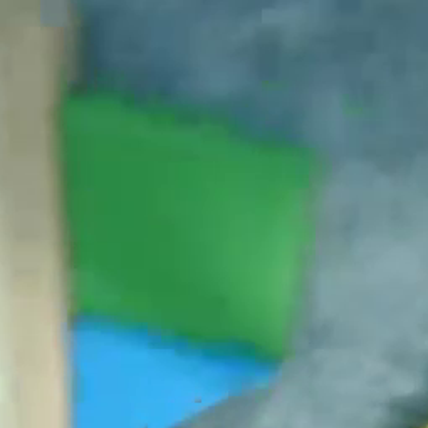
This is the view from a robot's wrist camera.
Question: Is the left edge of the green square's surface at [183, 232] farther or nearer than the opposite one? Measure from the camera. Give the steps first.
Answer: Normal (right, down, forward): x=-0.30, y=0.37, z=-0.88
Result: farther

